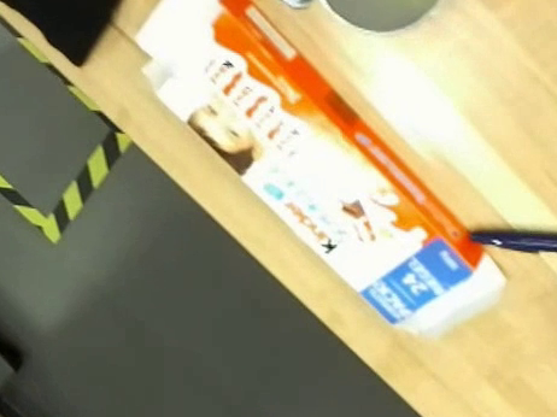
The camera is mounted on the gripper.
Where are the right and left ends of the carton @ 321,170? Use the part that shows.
475,321 and 156,6

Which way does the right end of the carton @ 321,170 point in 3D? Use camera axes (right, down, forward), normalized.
x=0.73, y=0.68, z=0.07

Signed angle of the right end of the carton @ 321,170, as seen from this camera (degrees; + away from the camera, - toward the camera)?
5

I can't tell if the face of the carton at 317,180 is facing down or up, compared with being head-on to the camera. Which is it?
down

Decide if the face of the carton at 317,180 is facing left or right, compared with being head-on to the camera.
left

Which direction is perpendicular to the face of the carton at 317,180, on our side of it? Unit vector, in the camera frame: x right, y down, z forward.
x=-0.35, y=0.46, z=-0.81

